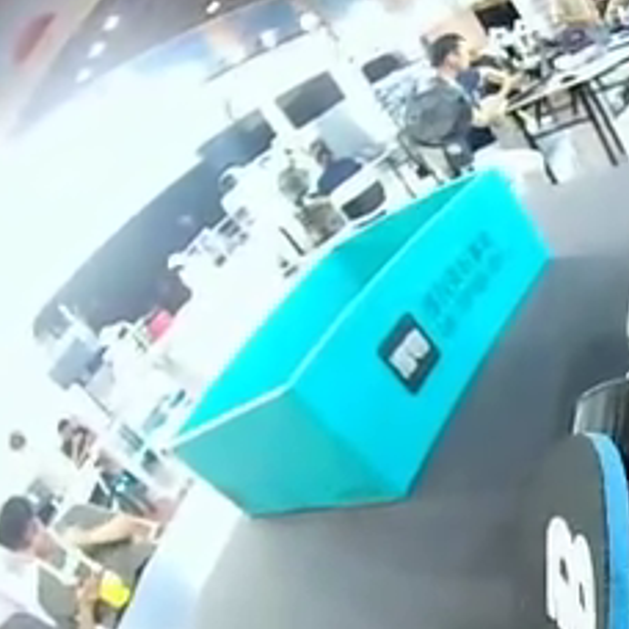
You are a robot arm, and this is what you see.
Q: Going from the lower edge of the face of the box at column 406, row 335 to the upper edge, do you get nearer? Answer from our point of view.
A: no
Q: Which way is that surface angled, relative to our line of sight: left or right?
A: right
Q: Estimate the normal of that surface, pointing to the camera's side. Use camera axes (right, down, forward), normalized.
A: x=0.53, y=-0.27, z=-0.81
